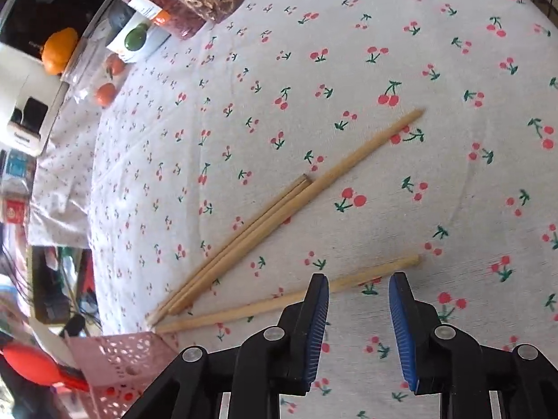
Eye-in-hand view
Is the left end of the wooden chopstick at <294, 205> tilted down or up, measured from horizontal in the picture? Down
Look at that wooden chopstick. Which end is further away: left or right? The left end
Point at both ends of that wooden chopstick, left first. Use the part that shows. <174, 309> and <422, 108>
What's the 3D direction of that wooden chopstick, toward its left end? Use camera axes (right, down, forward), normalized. [-0.72, 0.59, 0.36]
